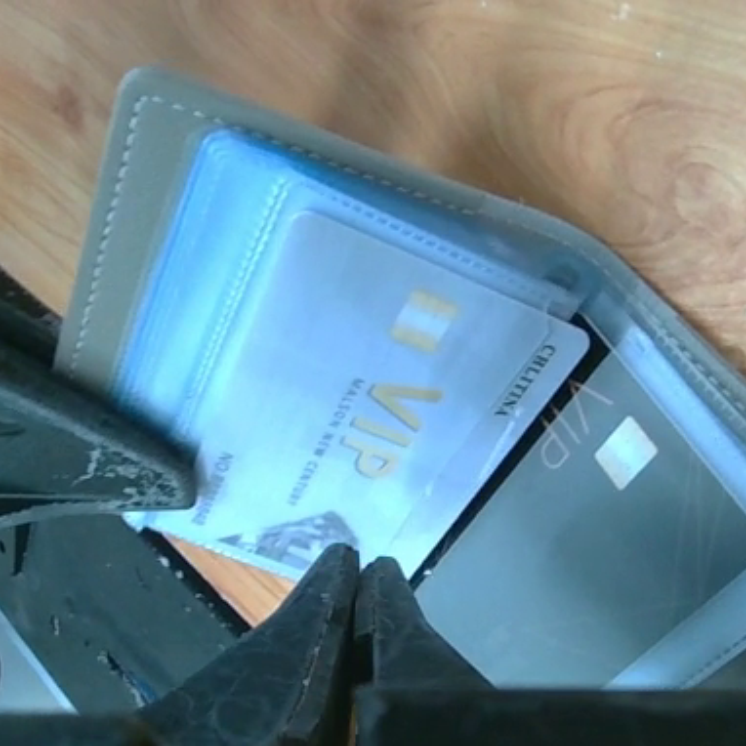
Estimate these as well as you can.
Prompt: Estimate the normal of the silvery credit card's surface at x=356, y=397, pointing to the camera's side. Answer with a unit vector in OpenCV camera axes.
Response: [-0.07, 0.64, -0.77]

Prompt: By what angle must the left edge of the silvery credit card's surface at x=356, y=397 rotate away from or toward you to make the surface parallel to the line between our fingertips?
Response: turn it toward me by 3 degrees

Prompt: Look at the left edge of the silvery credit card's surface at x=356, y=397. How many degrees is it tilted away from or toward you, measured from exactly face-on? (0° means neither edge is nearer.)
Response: away by 6 degrees

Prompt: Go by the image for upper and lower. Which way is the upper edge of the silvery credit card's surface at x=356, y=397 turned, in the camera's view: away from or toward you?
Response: toward

